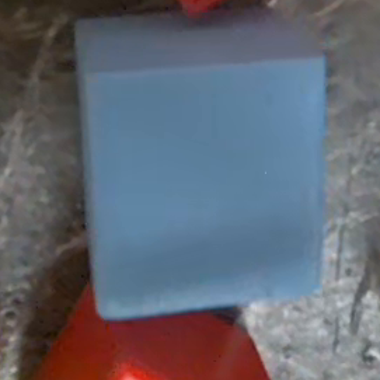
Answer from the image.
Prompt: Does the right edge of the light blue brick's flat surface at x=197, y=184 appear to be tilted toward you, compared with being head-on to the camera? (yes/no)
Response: No.

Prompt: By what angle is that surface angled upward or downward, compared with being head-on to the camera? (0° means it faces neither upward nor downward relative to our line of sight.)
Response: 21° down.

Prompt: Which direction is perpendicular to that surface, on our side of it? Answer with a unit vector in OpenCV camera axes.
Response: [0.18, 0.35, -0.92]

